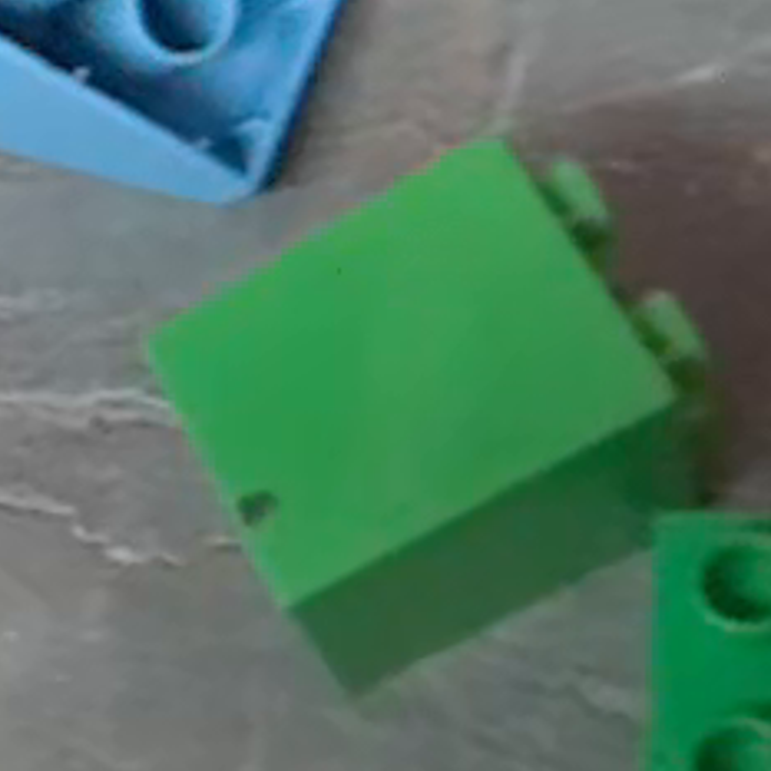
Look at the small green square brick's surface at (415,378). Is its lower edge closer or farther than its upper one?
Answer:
closer
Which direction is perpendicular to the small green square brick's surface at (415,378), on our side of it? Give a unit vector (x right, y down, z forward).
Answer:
x=-0.17, y=-0.37, z=-0.92
